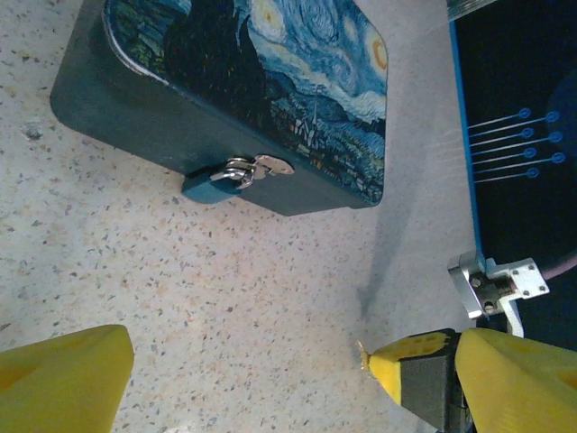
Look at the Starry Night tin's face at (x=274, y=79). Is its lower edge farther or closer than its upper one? Closer
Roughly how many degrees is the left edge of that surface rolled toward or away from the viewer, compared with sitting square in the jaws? Toward by 48 degrees
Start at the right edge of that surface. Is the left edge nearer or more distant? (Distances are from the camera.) Nearer
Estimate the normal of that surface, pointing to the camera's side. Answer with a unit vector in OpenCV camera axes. [0.73, -0.10, -0.68]
